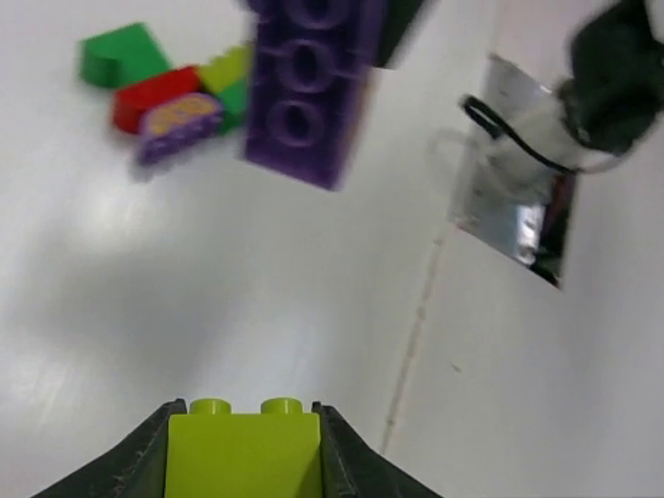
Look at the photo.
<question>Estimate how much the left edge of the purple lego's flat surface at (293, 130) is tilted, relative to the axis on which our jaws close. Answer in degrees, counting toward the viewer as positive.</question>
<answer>-25</answer>
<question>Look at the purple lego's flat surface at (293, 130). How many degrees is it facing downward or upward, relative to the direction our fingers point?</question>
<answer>Up by 2 deg.</answer>
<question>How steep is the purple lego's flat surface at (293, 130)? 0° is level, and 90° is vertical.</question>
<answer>75 deg.</answer>
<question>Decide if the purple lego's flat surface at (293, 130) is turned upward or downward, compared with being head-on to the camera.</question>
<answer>Down.</answer>
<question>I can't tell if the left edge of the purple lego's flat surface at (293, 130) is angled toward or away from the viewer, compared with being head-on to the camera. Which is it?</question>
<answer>Away.</answer>
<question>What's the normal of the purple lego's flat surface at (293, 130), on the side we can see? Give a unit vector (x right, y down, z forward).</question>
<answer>[-0.35, 0.56, -0.75]</answer>
